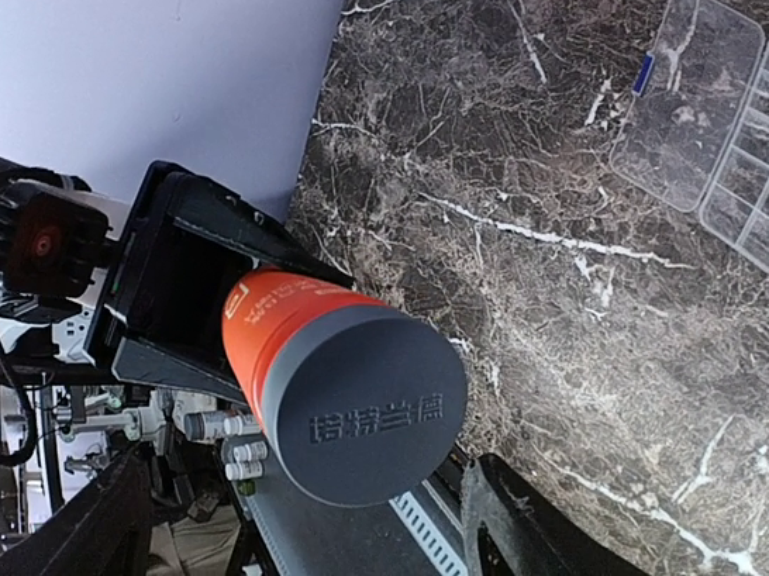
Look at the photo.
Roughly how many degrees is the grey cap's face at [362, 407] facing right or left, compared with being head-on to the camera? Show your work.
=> Normal (right, down, forward): (0.39, 0.18, -0.90)
Result: 22 degrees right
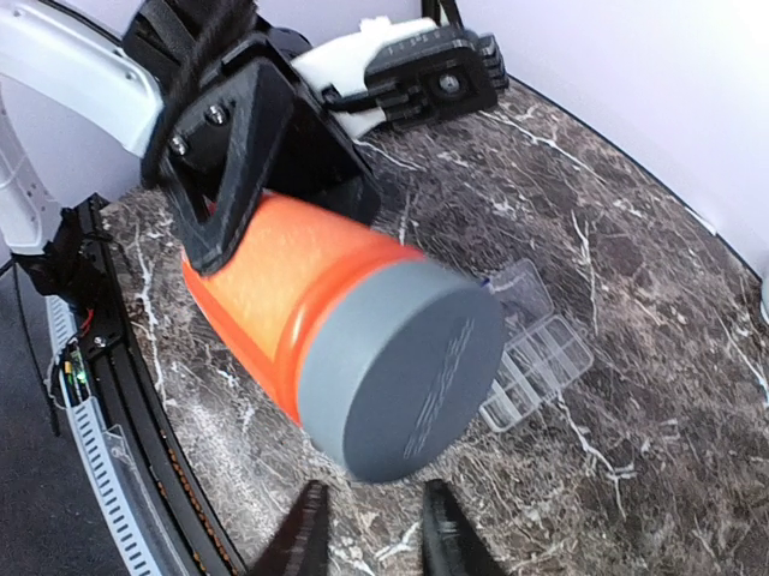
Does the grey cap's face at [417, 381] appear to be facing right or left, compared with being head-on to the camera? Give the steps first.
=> Normal (right, down, forward): (0.64, 0.31, -0.71)
Result: right
